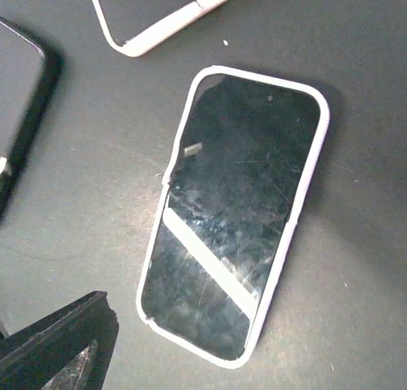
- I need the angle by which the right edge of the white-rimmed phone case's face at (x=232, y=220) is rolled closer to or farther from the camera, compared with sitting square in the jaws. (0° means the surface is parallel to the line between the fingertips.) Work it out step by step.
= Normal (right, down, forward): (-0.48, 0.00, -0.88)
Line between the fingertips: (0.98, -0.01, -0.19)
Result: Closer to the camera by 18 degrees.
